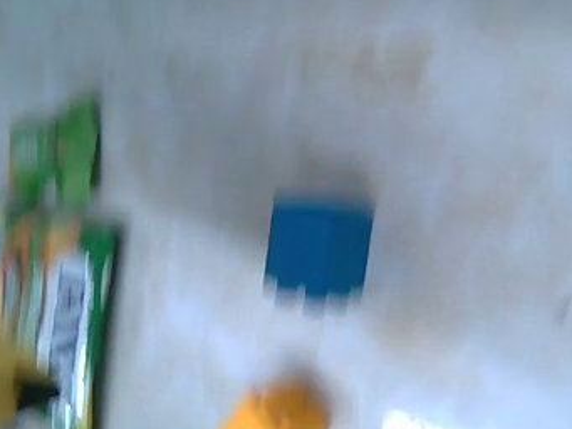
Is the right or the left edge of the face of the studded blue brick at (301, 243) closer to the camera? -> the right edge
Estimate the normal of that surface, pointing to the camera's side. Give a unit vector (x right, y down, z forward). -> x=-0.64, y=-0.03, z=-0.77
